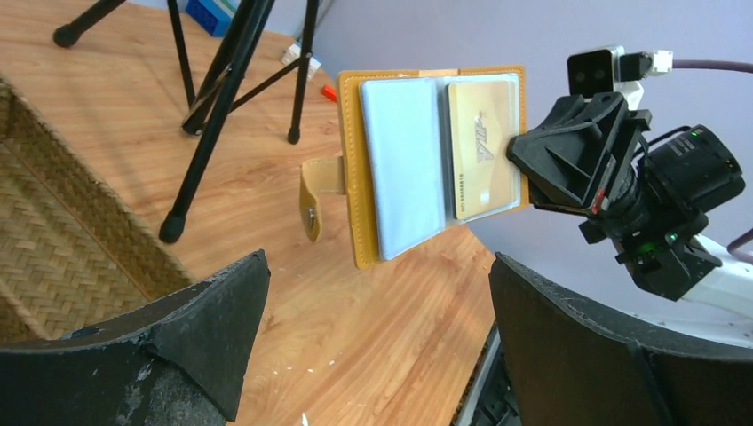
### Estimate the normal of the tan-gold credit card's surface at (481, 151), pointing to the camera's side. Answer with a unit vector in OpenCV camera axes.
[0.55, 0.13, -0.82]

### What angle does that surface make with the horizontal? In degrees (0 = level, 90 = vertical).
48°

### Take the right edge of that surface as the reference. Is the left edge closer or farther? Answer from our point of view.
Closer

